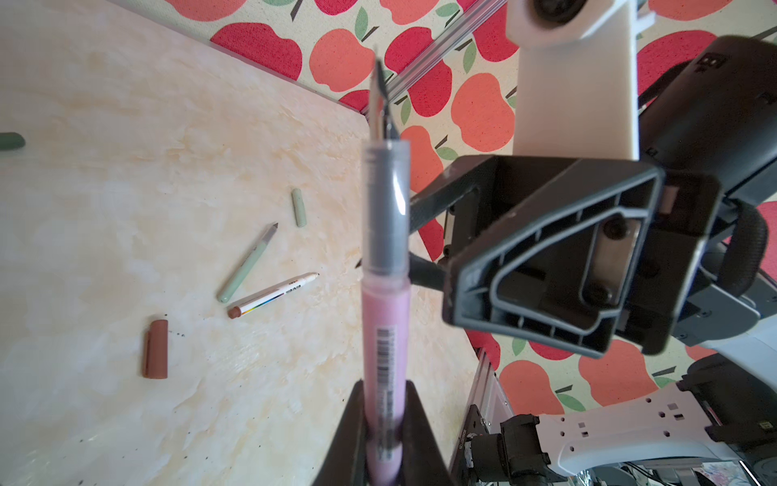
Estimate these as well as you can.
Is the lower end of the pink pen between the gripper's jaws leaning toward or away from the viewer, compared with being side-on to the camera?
away
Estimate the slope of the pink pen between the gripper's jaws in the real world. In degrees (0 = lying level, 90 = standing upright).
33°
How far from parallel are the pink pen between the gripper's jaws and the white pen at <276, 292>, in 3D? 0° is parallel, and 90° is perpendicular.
84°
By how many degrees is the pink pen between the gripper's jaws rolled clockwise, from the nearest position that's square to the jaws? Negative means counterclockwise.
0
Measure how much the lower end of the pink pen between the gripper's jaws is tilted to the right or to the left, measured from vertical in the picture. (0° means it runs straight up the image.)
0°
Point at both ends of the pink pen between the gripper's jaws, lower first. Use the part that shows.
<385, 485> and <383, 61>
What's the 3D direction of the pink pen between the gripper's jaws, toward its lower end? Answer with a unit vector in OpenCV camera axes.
(0.00, 0.95, 0.31)
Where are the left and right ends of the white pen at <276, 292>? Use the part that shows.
<228, 315> and <318, 272>
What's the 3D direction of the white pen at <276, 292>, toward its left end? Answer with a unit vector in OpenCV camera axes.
(-0.41, 0.19, -0.89)
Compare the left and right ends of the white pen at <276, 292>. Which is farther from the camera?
right
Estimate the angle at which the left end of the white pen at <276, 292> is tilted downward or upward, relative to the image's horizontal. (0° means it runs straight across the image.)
26° down
